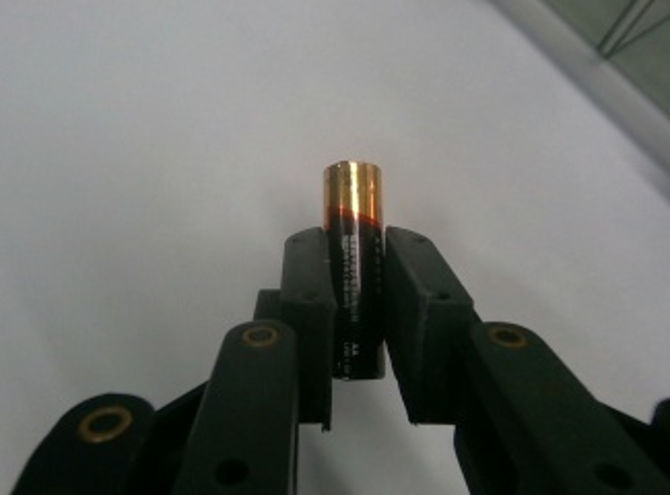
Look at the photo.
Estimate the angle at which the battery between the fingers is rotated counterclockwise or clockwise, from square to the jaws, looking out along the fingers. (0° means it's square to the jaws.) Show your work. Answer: Ends: upper <351, 161>; lower <360, 378>
Axis, lower to upper (right, down, forward): (-0.03, -0.99, 0.17)
Fingers: (-0.05, -0.31, 0.95)
Result: CCW by 2 deg.
